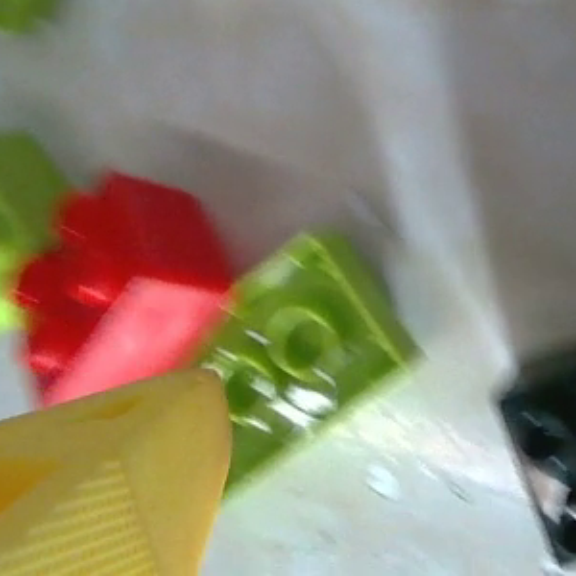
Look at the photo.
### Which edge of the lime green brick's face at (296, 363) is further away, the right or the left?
Left.

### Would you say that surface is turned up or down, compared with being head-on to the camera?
Down.

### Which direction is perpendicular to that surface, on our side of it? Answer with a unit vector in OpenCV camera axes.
[-0.41, 0.14, -0.90]

